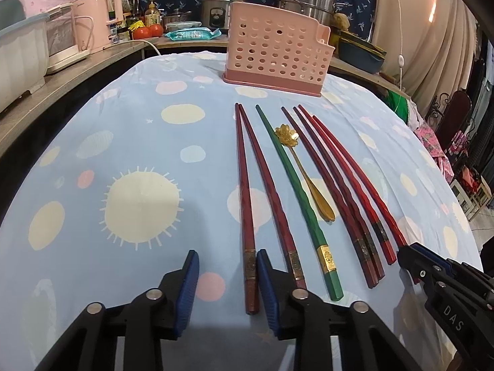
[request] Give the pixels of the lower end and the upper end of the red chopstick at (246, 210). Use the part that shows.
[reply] (252, 314) and (236, 106)
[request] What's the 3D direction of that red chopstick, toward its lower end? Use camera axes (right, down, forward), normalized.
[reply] (0.07, 0.75, -0.66)
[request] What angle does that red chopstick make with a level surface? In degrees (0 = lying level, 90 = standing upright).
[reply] 0 degrees.
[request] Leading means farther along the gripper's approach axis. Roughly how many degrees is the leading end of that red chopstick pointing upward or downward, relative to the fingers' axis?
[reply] 38 degrees upward.
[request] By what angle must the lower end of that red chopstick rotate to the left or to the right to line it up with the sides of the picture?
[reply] Turn it 4 degrees to the left.
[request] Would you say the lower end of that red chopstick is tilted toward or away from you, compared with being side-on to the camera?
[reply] Toward me.
